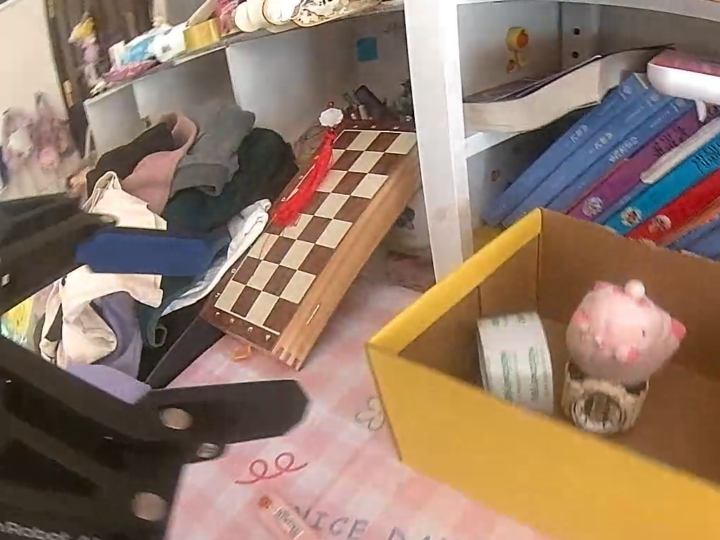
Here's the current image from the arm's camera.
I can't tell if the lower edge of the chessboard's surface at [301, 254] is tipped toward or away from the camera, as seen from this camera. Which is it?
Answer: toward
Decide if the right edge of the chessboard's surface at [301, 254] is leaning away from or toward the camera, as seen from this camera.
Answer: toward
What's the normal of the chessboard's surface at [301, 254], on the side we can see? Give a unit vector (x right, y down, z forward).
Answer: (-0.49, -0.55, -0.68)
